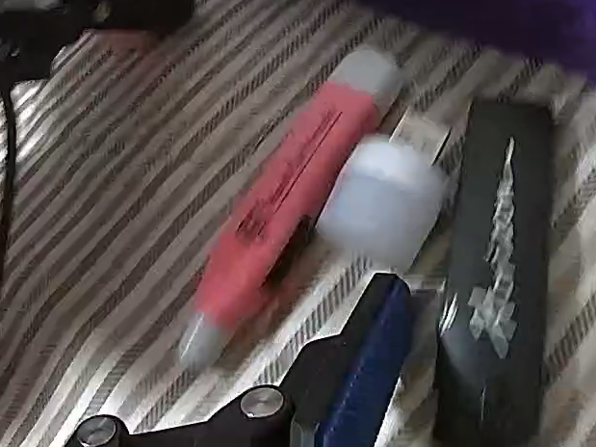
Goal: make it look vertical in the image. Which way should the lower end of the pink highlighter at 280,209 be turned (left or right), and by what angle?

turn it 31° right

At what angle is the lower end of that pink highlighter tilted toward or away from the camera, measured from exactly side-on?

10° toward

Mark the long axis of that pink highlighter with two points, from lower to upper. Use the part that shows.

189,370 and 384,53

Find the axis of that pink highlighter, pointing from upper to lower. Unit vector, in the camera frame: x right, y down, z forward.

[-0.53, 0.84, -0.15]

